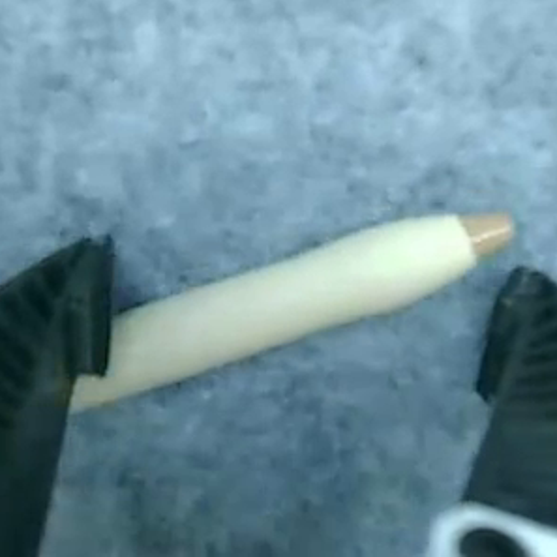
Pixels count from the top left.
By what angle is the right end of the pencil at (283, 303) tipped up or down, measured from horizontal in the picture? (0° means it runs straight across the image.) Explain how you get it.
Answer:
Ends: right (512, 222); left (62, 382)
Result: 20° up
